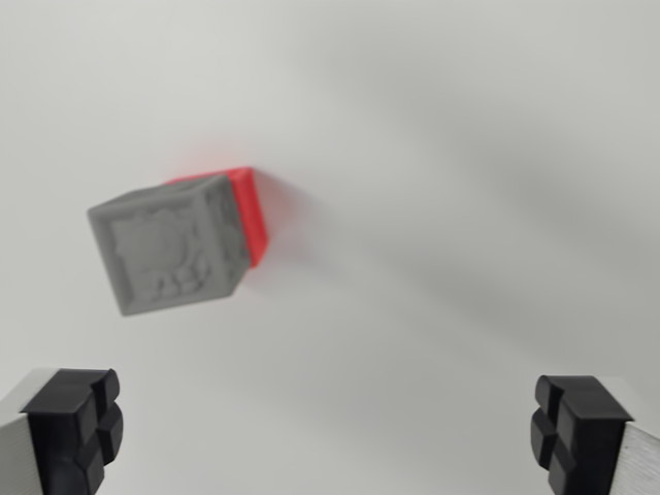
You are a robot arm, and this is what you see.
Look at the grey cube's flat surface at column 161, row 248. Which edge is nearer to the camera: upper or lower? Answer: the upper edge
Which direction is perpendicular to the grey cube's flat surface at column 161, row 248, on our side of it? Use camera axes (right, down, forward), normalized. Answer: [-0.02, 0.25, -0.97]
